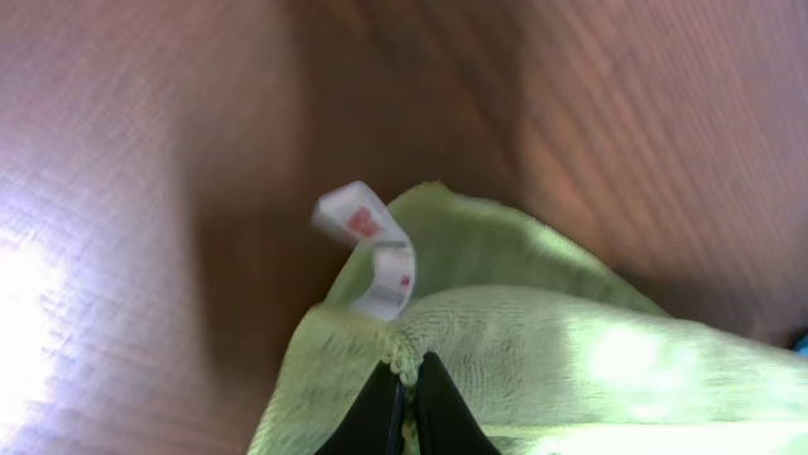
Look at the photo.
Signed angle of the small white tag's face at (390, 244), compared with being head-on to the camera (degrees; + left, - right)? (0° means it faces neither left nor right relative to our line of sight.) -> -21
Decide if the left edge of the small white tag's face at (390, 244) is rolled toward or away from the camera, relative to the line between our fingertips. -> Toward the camera.
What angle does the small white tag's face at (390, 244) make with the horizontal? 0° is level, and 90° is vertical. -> 7 degrees.
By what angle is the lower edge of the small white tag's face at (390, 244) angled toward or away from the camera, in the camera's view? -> 8 degrees away from the camera.
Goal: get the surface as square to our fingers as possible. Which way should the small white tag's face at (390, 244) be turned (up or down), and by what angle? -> Turn it 21 degrees down.
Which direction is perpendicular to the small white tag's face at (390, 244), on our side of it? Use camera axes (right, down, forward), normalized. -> [0.39, 0.08, -0.92]
